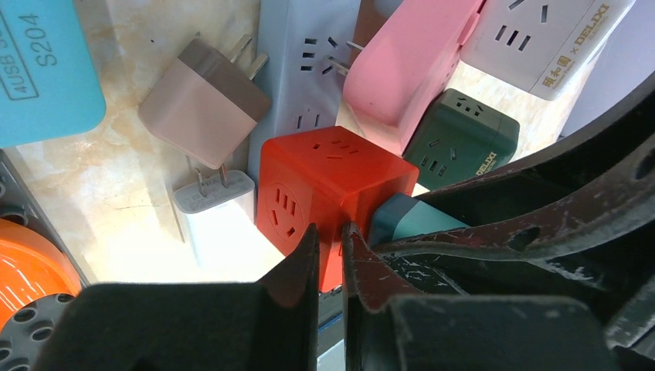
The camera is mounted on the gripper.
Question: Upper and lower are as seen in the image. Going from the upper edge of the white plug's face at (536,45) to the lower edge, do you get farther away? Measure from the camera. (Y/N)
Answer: Y

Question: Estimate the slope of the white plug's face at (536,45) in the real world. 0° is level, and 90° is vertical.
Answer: 64°

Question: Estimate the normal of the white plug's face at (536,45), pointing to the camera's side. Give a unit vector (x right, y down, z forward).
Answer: [-0.42, 0.48, -0.77]

